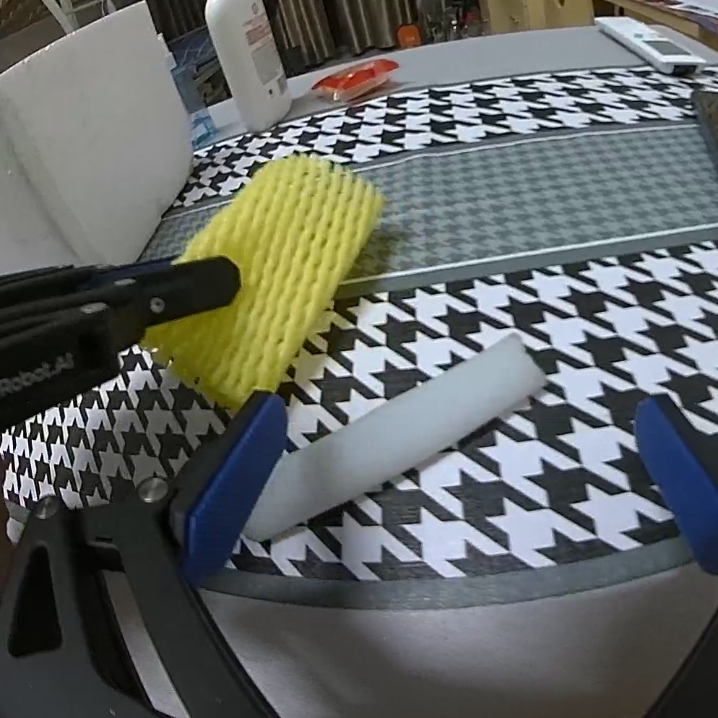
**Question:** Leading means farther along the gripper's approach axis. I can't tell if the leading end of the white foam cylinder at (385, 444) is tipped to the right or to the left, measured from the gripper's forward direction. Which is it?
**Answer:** right

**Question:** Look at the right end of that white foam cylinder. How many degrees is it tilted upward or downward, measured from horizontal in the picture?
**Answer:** 30 deg up

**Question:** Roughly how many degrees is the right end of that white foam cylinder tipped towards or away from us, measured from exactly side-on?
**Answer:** 3 deg towards

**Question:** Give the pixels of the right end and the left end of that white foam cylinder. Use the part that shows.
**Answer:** (530, 353) and (237, 523)

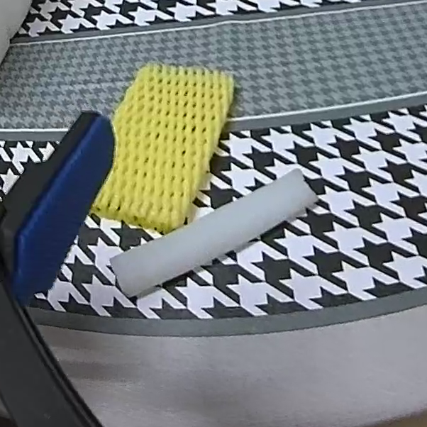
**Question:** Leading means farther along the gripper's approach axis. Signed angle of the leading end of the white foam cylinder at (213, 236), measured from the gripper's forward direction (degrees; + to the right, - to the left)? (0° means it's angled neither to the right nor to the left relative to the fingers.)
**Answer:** 58

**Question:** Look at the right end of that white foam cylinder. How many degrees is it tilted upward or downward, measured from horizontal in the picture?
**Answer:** 27 deg up

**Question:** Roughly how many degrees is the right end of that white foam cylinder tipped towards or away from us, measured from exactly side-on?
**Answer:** 4 deg away

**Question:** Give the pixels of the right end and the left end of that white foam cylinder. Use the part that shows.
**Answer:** (308, 183) and (116, 281)

